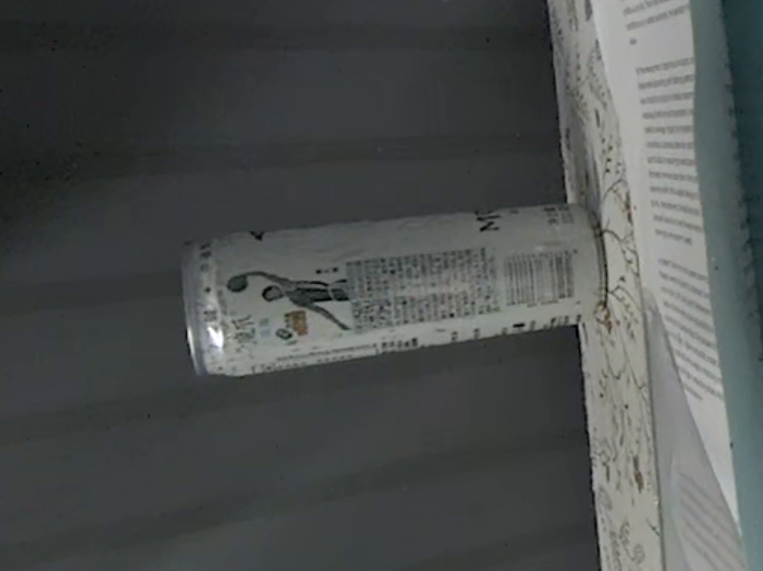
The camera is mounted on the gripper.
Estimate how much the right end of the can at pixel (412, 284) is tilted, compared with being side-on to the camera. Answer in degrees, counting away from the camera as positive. 3
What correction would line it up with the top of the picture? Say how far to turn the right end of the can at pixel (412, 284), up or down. turn it 8° down
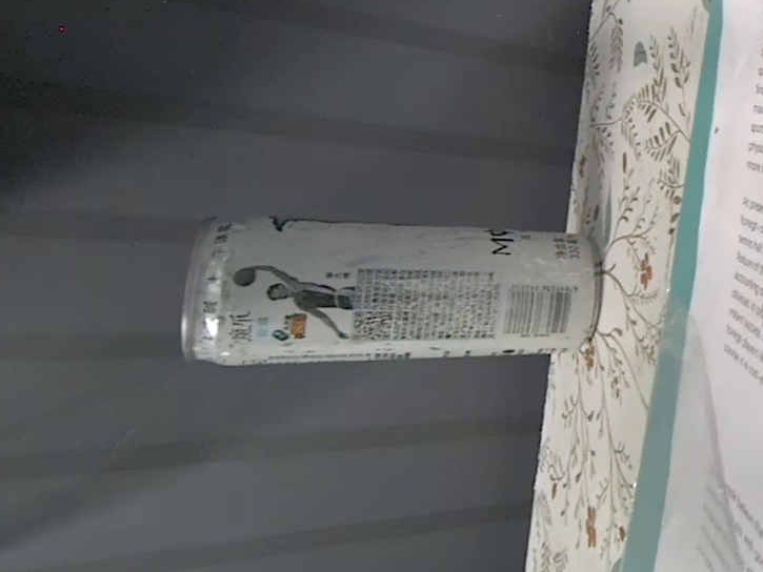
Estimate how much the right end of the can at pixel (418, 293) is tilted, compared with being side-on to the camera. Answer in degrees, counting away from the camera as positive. 3
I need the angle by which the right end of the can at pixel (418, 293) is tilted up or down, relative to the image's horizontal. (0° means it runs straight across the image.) 1° down
